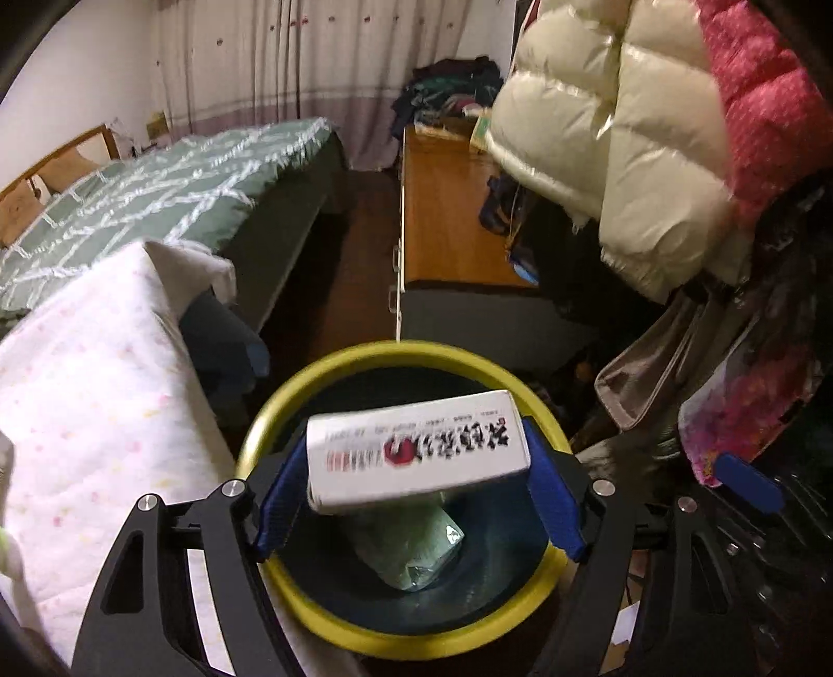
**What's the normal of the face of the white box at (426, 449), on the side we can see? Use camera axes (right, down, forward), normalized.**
x=0.09, y=-0.64, z=-0.77

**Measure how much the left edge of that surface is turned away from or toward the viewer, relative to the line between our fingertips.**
toward the viewer by 4 degrees

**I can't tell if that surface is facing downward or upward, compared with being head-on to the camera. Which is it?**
upward

